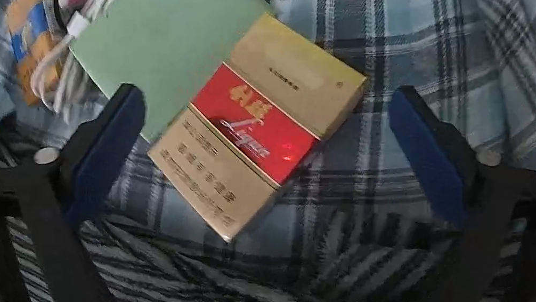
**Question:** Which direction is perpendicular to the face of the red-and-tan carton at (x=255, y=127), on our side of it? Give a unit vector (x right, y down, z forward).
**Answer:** x=-0.31, y=-0.04, z=-0.95

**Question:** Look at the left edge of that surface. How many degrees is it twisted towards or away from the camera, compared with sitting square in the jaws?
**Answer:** away from the camera by 19°

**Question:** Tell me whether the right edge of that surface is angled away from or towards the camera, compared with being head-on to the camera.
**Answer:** towards the camera

